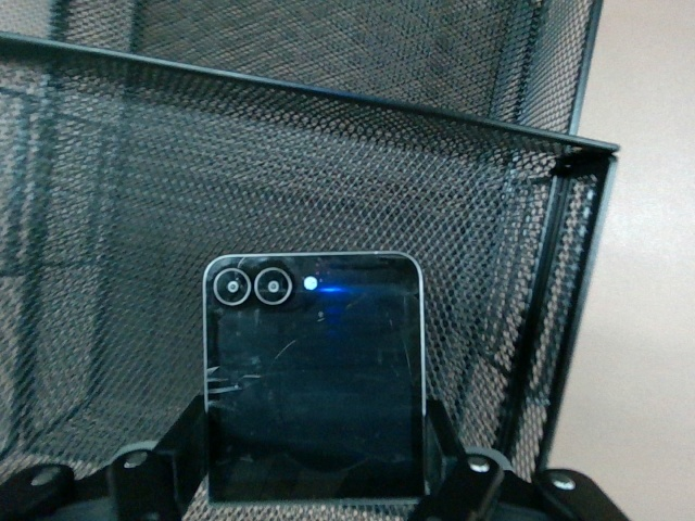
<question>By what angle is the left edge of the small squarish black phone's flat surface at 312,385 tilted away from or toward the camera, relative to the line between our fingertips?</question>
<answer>toward by 1 deg</answer>
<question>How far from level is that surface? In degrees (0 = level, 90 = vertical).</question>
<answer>6 deg</answer>
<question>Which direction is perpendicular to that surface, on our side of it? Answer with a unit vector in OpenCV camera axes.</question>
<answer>x=0.01, y=-0.02, z=-1.00</answer>
